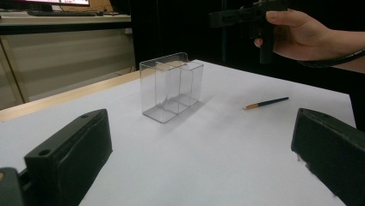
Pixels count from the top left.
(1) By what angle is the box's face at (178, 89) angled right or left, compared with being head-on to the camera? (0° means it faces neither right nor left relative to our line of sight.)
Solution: Right by 56 degrees.
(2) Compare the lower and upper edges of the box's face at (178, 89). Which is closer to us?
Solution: The upper edge.
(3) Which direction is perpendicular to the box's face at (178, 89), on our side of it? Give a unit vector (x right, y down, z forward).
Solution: [0.80, 0.34, -0.50]
